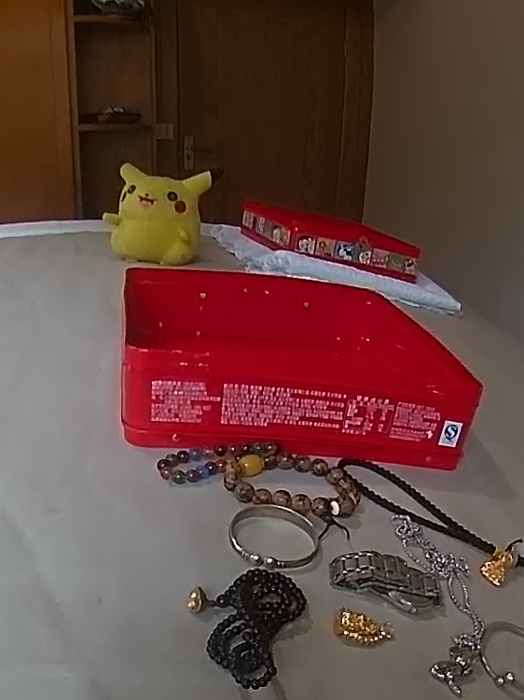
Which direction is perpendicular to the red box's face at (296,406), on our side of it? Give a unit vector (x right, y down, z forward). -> x=0.19, y=0.34, z=-0.92
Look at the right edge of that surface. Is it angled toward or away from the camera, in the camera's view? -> Away from the camera
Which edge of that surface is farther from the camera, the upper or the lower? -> The lower edge
